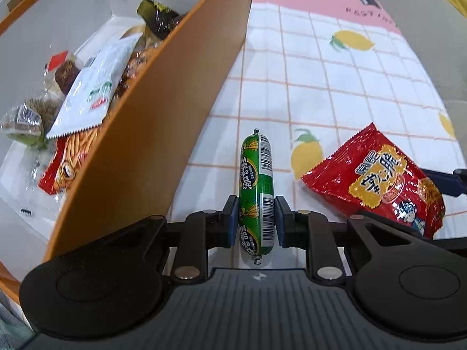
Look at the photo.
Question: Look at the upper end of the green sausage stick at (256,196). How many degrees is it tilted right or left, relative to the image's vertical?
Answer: Left by 1 degree

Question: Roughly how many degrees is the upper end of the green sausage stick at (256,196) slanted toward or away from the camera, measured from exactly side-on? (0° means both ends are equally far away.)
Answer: Away by 18 degrees

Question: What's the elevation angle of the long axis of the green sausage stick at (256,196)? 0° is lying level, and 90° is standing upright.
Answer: 0 degrees

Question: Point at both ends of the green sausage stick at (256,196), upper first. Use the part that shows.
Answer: (255,128) and (257,263)

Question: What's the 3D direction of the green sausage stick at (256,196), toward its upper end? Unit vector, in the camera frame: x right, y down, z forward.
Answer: x=0.03, y=-0.93, z=0.37

